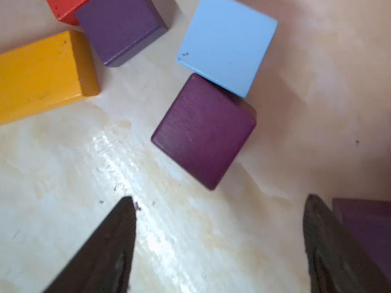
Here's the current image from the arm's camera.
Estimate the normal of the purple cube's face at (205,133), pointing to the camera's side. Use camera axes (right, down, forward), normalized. (-0.20, 0.22, -0.96)
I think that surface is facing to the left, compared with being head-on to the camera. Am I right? Yes
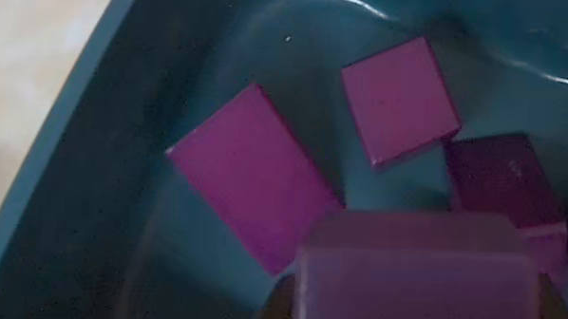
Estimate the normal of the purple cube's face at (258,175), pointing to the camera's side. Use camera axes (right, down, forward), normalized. (0.35, 0.46, -0.82)
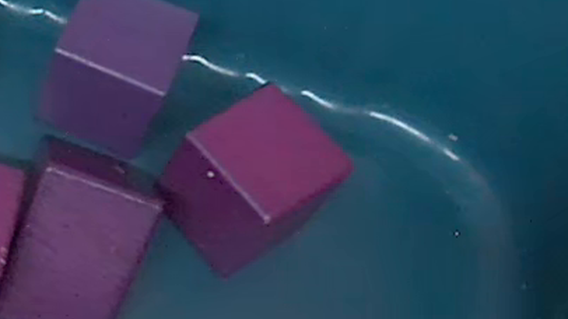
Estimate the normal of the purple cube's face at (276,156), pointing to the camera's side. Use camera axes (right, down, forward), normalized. (0.37, -0.51, -0.78)
